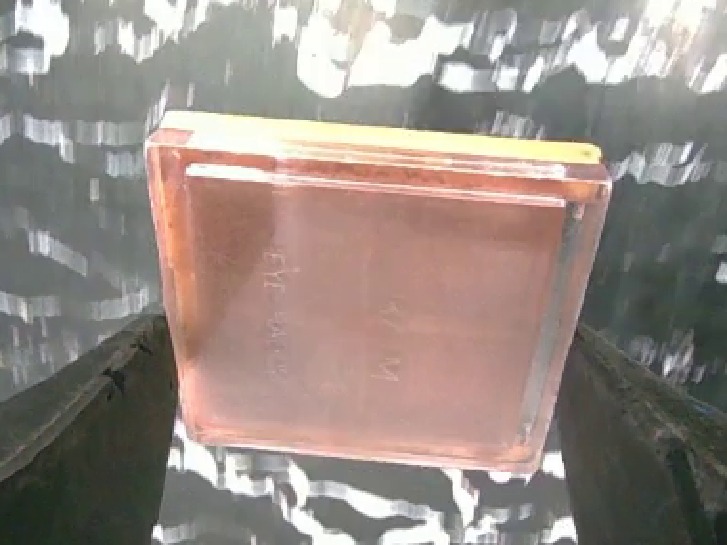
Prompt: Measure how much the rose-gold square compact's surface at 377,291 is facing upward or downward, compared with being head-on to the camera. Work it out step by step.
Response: Normal (right, down, forward): [-0.08, 0.60, -0.80]
Result: 38 degrees down

